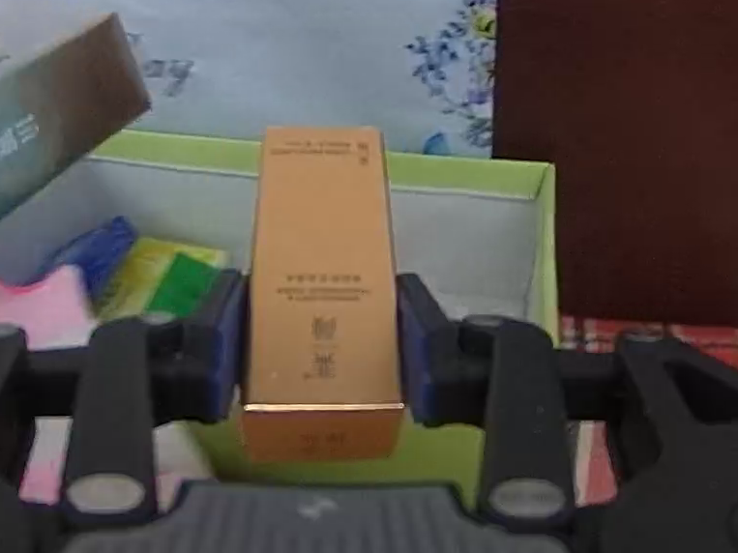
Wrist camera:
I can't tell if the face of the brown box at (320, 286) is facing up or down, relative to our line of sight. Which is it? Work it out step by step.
Normal (right, down, forward): [0.03, -0.59, -0.81]
Result: Up.
